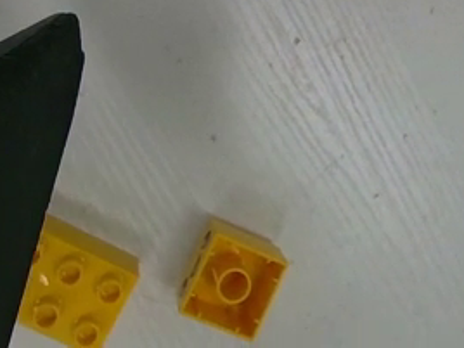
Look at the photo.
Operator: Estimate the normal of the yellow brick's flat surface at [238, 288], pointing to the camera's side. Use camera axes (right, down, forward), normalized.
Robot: [0.09, 0.17, -0.98]
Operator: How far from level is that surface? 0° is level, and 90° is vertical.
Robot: 5 degrees
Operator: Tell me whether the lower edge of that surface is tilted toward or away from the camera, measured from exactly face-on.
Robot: away
